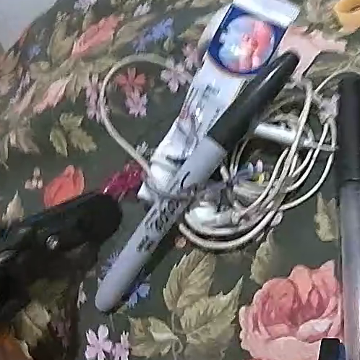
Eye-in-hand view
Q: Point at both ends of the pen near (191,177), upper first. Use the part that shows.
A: (295,54) and (100,310)
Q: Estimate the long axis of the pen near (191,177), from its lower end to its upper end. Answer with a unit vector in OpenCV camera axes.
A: x=0.61, y=-0.79, z=-0.07
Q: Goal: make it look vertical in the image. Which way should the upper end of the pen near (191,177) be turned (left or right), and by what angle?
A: turn it left by 37 degrees
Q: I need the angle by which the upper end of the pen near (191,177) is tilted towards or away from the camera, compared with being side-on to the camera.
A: towards the camera by 3 degrees
